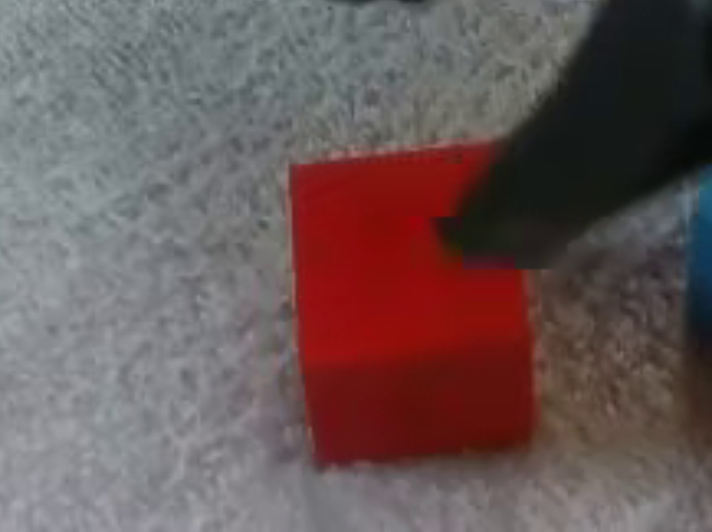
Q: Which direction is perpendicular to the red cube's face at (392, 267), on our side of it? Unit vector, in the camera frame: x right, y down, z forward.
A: x=-0.11, y=-0.45, z=-0.88
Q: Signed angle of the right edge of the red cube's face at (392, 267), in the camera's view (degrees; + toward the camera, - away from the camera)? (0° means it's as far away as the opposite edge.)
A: 6
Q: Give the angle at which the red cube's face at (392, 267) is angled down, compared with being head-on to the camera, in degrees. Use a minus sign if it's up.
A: -27
